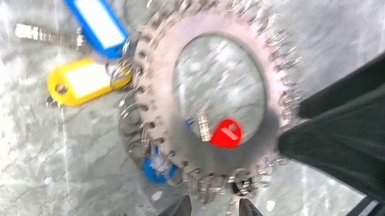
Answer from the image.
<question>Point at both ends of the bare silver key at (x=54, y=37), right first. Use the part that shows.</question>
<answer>(x=88, y=43) and (x=14, y=29)</answer>
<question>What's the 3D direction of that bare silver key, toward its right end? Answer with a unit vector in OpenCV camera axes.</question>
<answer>x=0.89, y=0.07, z=0.44</answer>
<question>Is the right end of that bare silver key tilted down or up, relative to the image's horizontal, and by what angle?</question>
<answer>down by 11°</answer>
